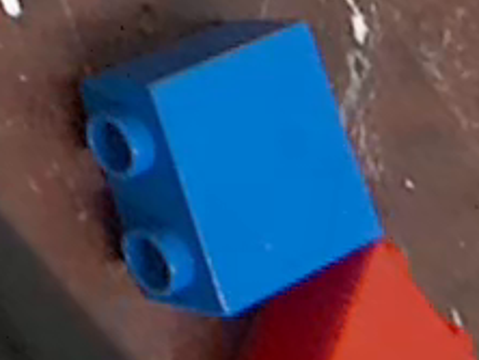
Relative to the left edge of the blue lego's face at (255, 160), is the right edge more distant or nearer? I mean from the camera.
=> More distant.
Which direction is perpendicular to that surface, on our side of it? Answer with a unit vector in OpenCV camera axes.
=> x=0.75, y=-0.02, z=-0.66
